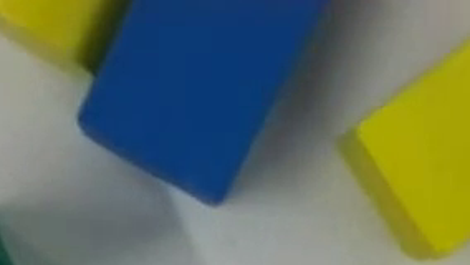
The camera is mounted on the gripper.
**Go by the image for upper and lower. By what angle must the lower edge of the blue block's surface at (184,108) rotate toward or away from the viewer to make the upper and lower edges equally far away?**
Turn it away from the viewer by 6°.

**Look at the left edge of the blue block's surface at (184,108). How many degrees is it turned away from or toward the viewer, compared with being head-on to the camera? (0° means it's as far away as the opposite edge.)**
0°.

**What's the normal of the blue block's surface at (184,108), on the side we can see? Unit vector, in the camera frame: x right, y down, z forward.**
(0.05, -0.09, -1.00)

